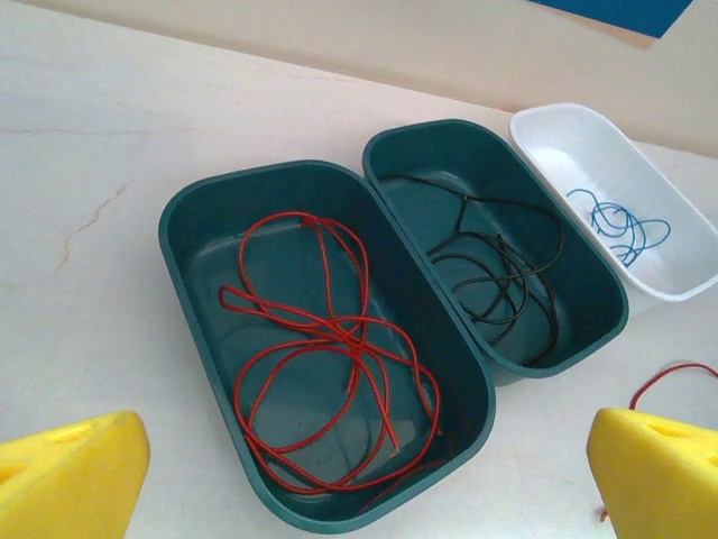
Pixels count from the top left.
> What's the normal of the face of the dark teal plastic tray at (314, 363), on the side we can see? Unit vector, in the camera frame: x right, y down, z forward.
(0.25, -0.52, -0.82)
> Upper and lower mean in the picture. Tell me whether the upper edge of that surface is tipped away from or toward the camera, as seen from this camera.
away from the camera
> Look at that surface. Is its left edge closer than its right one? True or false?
true
